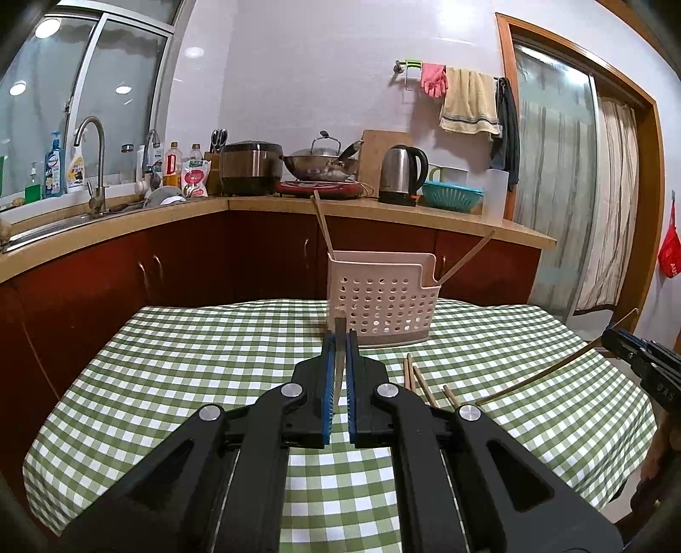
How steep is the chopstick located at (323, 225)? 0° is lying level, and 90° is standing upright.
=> 64°
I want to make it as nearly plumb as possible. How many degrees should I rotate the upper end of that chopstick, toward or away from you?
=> Turn it toward me by 18°
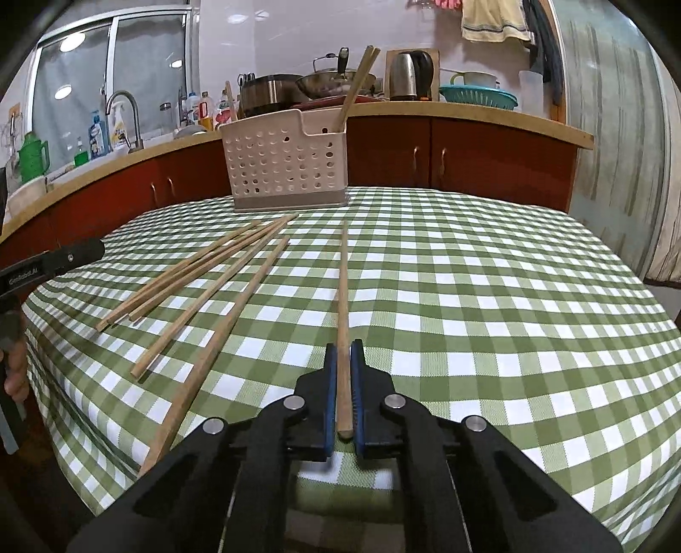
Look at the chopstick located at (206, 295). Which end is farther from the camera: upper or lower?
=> The upper end
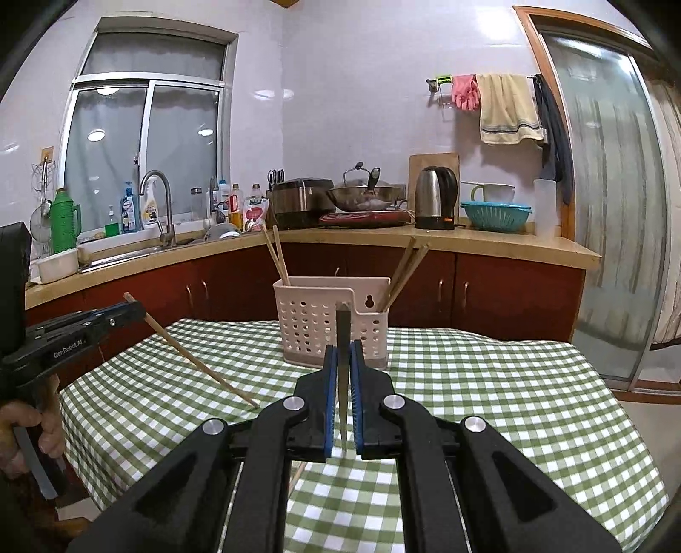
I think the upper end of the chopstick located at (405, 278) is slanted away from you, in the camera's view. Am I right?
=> No
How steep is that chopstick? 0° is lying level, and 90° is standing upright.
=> 57°
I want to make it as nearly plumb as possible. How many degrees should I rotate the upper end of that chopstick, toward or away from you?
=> Turn it away from me by 20°
